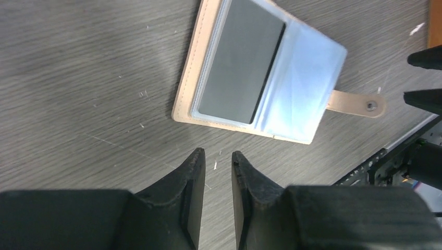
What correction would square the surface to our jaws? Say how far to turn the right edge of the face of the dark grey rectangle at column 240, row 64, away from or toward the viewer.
turn it 28° toward the viewer

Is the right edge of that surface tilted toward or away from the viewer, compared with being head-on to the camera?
away

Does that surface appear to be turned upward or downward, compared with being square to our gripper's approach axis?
up

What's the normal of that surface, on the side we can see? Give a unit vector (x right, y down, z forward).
(0.47, 0.30, -0.83)

